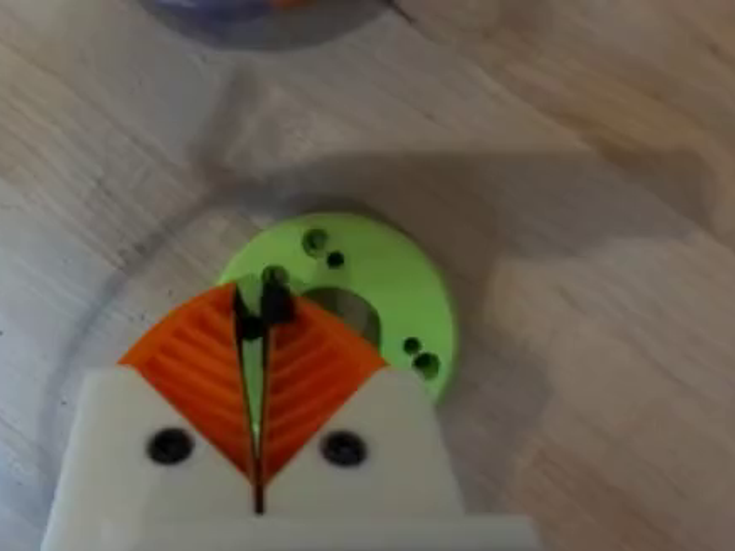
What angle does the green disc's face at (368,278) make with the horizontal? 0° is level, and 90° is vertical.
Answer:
3°
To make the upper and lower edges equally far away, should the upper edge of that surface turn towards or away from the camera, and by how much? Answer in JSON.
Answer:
{"turn": "away", "degrees": 4}
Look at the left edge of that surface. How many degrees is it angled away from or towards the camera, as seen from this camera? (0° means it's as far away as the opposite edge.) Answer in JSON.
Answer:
{"direction": "towards", "degrees": 3}
